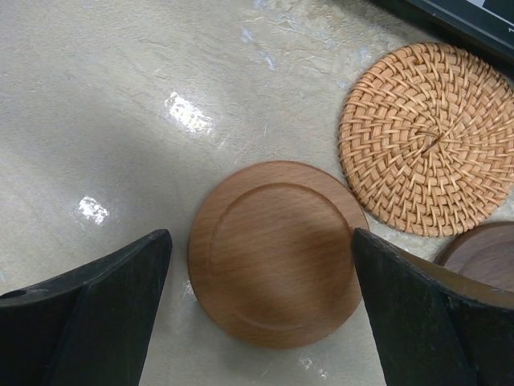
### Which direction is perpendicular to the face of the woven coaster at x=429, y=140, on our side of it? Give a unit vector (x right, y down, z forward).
[0.03, -0.01, -1.00]

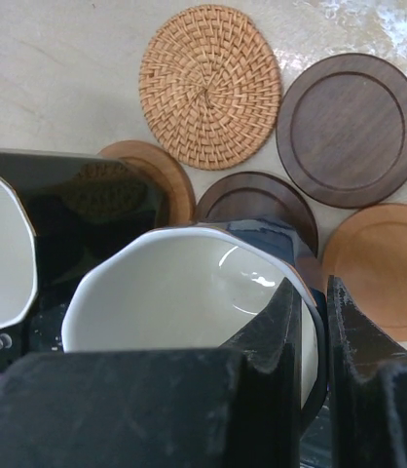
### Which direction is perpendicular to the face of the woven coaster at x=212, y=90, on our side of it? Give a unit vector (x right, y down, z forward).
[-0.48, 0.19, -0.85]

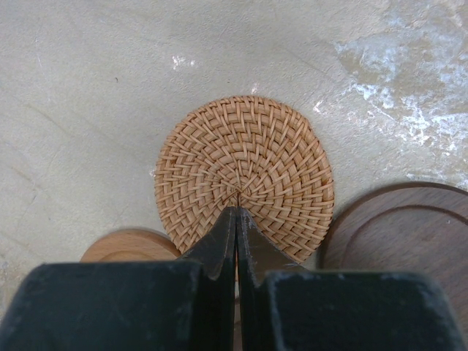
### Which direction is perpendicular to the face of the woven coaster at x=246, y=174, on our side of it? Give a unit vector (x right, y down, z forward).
[-0.21, 0.07, -0.98]

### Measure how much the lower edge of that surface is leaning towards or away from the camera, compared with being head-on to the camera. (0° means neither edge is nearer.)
4 deg away from the camera.

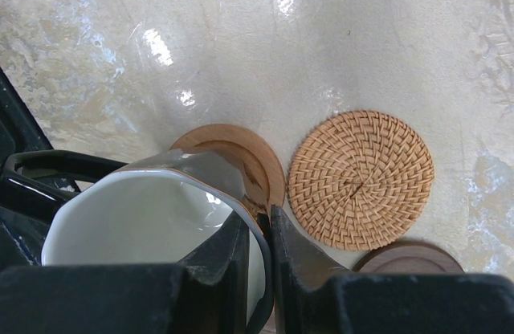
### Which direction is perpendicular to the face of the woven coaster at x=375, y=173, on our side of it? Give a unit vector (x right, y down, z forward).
[-0.07, 0.17, -0.98]

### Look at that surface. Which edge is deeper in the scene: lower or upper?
The lower edge.

